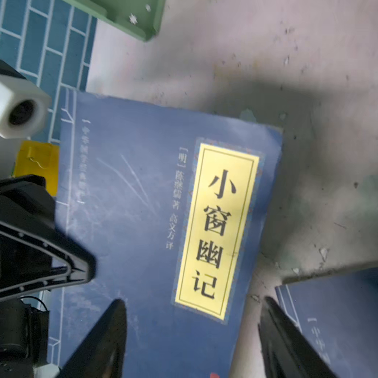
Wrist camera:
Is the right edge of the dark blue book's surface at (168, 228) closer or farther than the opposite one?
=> Closer
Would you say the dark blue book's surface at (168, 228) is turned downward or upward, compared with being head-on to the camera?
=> Downward
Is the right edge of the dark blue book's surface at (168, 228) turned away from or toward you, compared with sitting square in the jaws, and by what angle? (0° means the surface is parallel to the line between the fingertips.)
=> Toward me by 14 deg
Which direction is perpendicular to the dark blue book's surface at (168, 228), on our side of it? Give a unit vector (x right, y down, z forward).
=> (-0.23, 0.23, -0.95)
